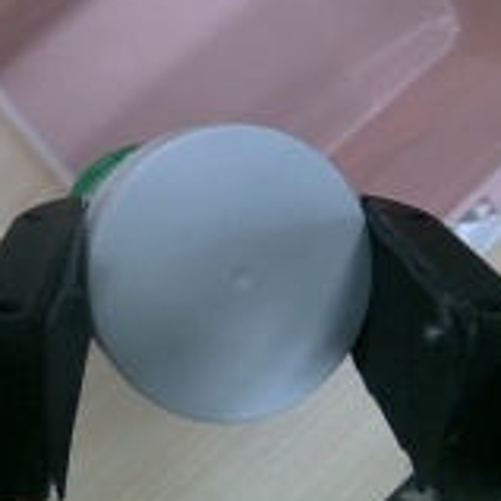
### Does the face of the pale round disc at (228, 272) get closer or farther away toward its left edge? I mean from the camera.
Closer

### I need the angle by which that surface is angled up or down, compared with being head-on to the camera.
6 degrees down

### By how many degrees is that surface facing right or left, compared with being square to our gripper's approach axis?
6 degrees right

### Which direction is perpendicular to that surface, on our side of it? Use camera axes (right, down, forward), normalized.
[0.24, 0.06, -0.97]

